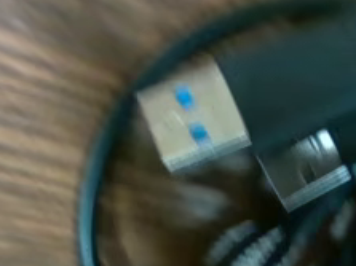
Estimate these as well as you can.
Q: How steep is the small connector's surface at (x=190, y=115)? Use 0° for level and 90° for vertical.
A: 27 deg
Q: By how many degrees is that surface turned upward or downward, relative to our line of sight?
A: 5 deg upward
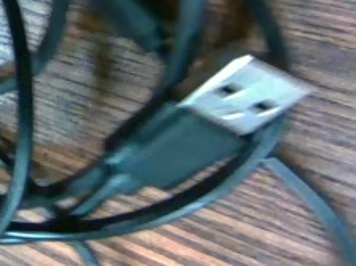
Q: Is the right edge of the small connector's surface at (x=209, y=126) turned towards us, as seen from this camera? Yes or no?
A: no
